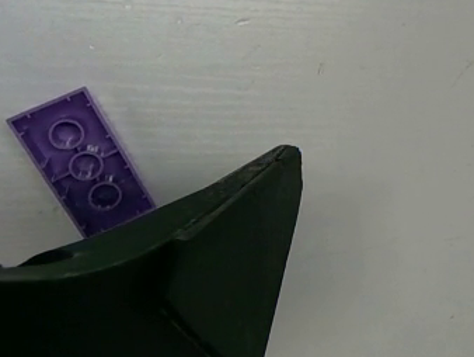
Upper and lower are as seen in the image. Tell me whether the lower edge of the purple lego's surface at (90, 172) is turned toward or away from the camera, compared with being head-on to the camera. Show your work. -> Normal (right, down, forward): [0.13, 0.21, -0.97]
Result: away
